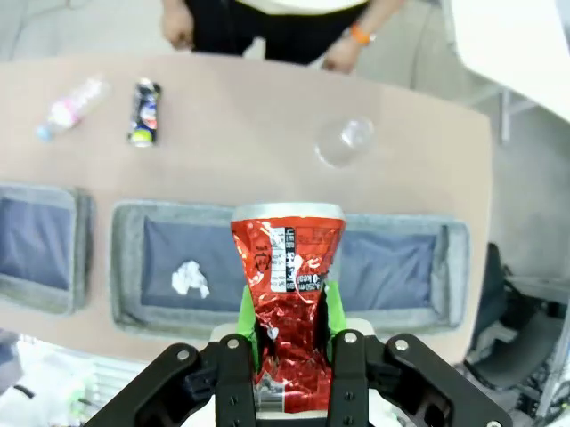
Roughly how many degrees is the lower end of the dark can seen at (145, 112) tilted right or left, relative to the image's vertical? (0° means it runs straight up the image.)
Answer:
left by 7°
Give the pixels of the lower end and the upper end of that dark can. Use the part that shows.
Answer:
(141, 146) and (149, 78)
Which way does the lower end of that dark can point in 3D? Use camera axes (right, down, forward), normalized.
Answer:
x=-0.03, y=1.00, z=-0.01
